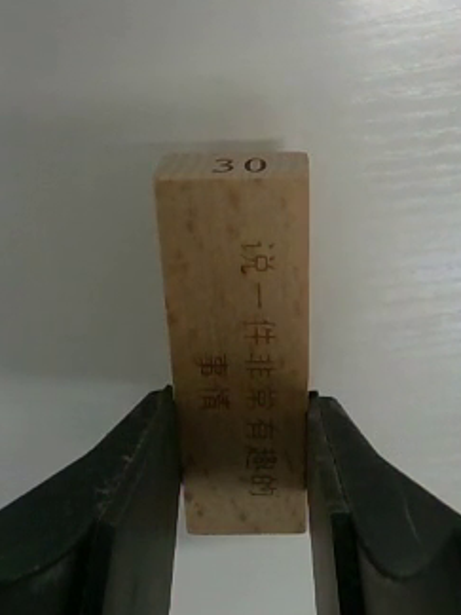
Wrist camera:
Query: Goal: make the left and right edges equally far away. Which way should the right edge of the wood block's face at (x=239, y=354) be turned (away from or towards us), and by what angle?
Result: turn it 4 degrees away from us
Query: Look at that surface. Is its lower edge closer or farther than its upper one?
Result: farther
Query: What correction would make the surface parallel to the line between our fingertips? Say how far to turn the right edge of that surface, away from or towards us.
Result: turn it 1 degree away from us
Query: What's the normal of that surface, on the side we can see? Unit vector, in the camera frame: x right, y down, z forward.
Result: x=-0.07, y=0.47, z=-0.88
